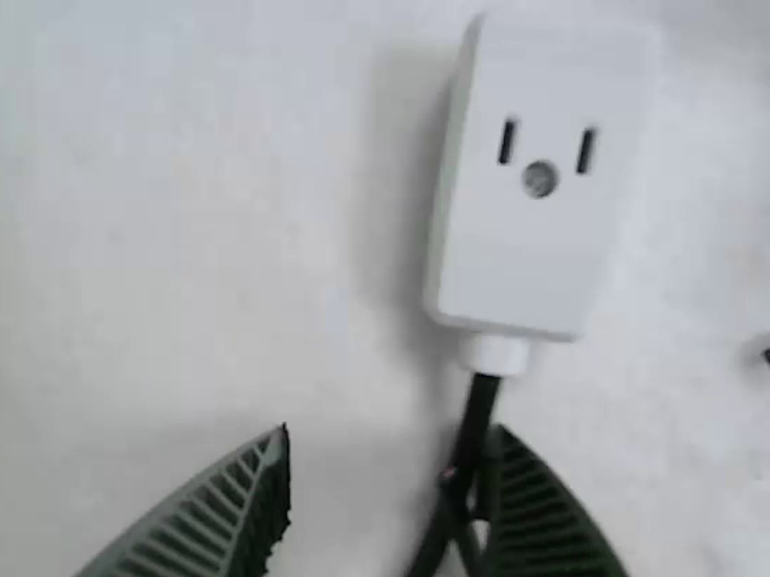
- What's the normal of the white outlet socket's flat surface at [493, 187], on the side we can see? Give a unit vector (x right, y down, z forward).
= (-0.05, 0.09, -0.99)
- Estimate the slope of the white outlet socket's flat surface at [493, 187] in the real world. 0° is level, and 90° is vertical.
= 5 degrees.
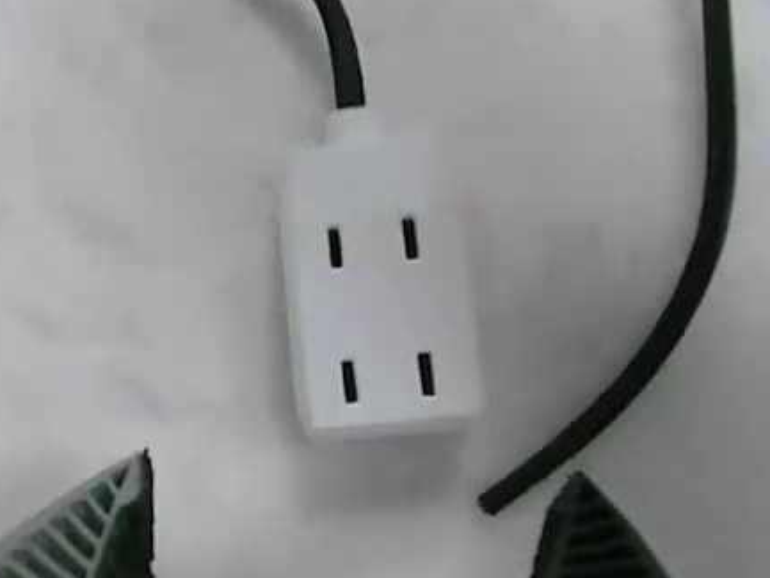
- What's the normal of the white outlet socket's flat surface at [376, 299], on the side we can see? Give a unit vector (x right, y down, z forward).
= (0.03, -0.15, -0.99)
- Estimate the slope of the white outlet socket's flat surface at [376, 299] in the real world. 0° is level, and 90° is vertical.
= 2 degrees.
